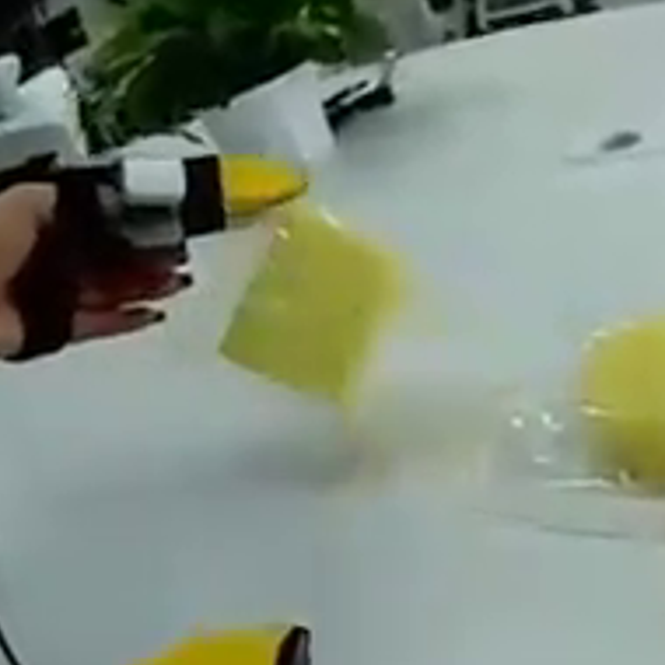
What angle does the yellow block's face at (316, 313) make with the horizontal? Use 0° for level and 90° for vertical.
55 degrees
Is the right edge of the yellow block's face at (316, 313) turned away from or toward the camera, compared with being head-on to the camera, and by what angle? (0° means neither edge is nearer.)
Toward by 8 degrees
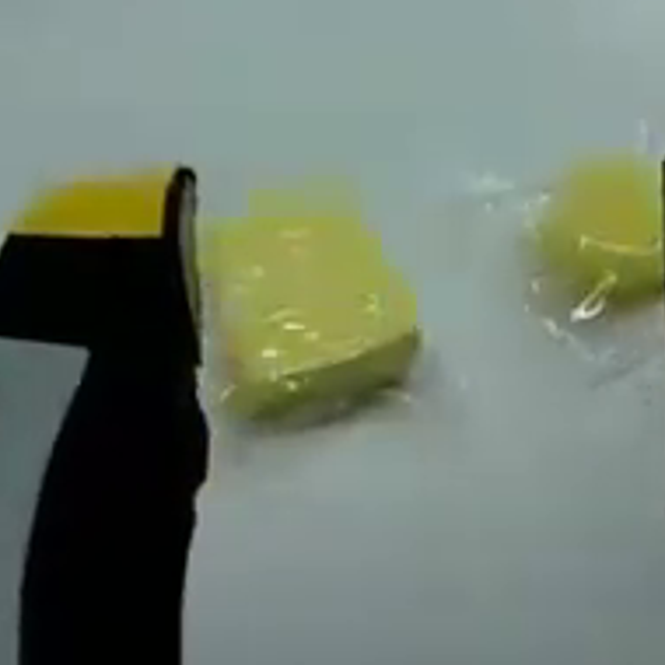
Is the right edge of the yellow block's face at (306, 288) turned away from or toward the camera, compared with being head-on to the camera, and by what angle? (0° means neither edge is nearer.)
Away by 8 degrees
